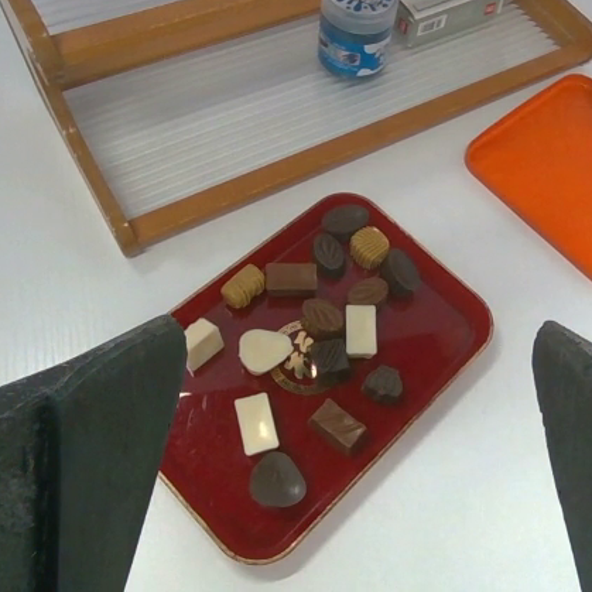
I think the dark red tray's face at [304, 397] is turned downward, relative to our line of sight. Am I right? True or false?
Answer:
false
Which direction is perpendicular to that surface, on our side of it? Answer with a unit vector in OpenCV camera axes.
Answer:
[0.03, -0.44, -0.90]
